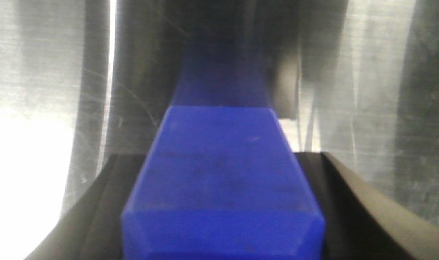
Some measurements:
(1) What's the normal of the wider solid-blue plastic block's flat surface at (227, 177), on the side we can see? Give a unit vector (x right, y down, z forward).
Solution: [0.01, -0.90, -0.43]
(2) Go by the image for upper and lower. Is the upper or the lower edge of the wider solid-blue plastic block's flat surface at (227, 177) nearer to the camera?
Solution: Lower.
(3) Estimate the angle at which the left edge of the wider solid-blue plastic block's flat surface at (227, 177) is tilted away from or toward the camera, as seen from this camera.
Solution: Toward by 2 degrees.
